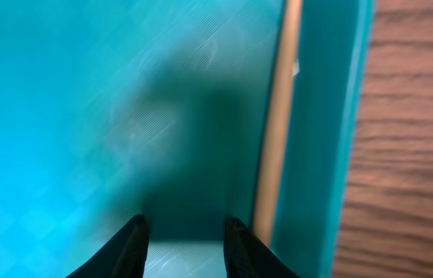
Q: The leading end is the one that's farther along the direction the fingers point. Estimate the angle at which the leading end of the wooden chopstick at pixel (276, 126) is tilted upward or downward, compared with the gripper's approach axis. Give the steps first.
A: Ends: upper (294, 0); lower (259, 243)
Axis, lower to upper (right, down, forward): [0.10, -0.98, -0.17]
Fingers: [-0.10, -0.44, 0.89]
Result: 74 deg up.
